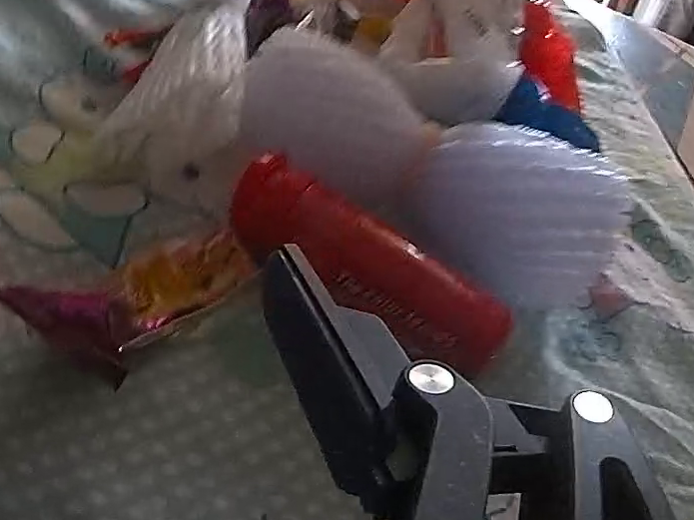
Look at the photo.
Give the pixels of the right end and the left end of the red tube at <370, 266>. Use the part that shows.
<495, 355> and <242, 176>
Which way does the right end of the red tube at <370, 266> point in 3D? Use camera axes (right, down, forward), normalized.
[0.82, 0.58, -0.06]
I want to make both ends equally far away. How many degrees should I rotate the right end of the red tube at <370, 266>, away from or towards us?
turn it 1° away from us
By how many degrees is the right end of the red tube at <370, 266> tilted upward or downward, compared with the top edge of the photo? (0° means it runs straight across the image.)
35° down
